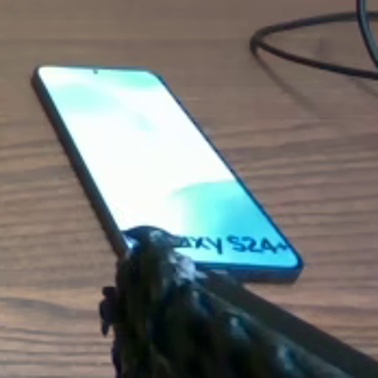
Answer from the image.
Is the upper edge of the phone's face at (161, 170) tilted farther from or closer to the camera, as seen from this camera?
Farther from the camera.
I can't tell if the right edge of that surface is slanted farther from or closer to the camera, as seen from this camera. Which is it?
Farther from the camera.
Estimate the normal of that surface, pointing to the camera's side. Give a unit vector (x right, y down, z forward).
(0.32, -0.75, -0.58)
